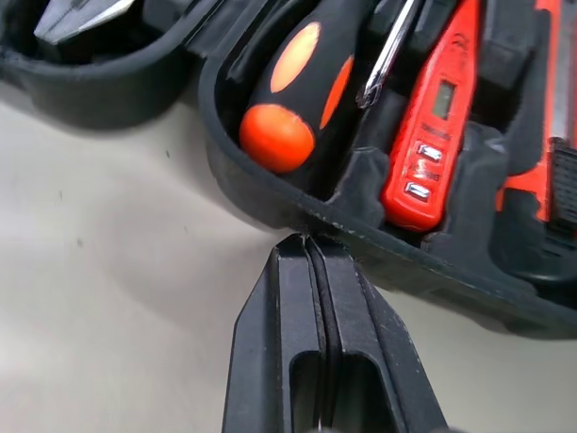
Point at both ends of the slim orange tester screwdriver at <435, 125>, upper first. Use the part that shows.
<470, 0> and <406, 229>
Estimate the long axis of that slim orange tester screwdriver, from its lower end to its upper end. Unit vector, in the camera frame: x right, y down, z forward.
x=0.36, y=-0.84, z=0.41
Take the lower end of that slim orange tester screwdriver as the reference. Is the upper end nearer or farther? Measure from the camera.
farther
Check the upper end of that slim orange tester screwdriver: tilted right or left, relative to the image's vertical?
right
